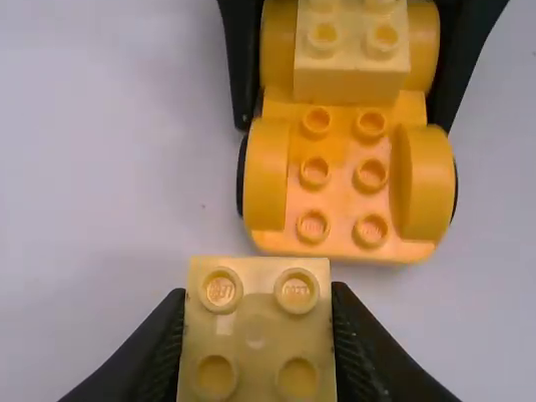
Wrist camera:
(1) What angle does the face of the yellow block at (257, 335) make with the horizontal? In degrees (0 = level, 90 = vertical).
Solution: 4 deg
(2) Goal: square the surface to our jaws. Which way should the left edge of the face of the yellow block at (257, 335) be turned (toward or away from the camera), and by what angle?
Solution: turn it 3 deg toward the camera
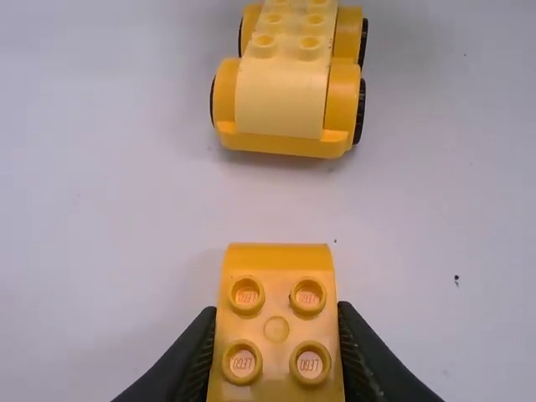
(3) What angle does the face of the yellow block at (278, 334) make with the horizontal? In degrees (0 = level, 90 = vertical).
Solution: 2 deg
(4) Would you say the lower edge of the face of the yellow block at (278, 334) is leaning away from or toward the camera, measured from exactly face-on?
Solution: toward
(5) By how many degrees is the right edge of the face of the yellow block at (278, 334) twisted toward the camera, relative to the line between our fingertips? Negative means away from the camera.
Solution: 0
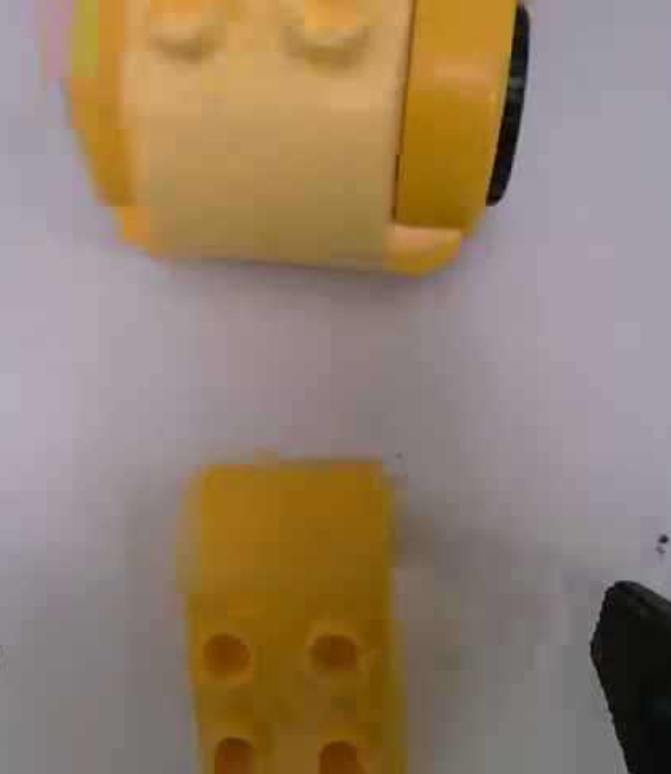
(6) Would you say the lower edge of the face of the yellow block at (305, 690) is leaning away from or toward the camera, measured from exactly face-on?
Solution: away
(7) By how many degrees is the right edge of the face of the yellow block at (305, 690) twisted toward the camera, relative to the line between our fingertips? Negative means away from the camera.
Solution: 4
